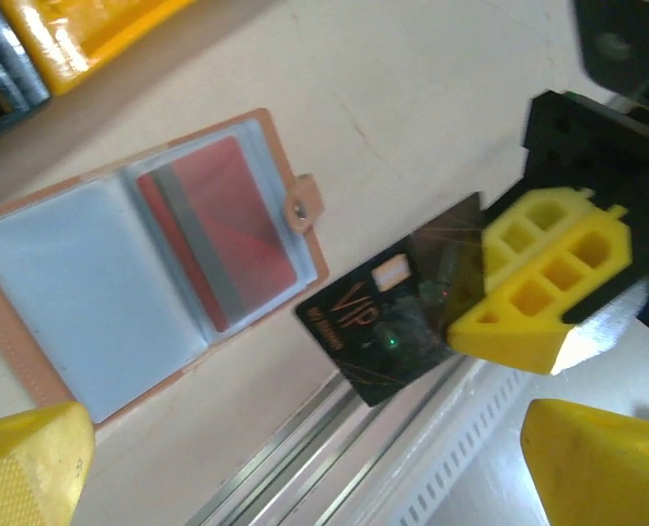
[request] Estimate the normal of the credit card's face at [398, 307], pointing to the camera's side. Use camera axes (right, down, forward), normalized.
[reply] x=0.43, y=0.63, z=-0.64
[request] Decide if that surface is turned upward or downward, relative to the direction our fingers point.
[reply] Down
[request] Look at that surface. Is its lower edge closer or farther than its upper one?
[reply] Farther
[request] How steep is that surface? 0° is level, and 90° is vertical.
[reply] 35°
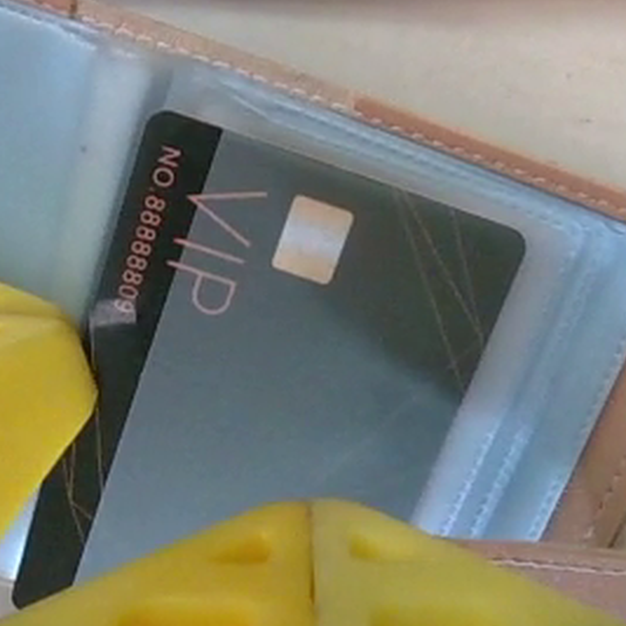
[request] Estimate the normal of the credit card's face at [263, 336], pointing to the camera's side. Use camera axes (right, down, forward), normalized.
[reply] x=-0.09, y=0.26, z=-0.96
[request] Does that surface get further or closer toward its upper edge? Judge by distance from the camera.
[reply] Closer
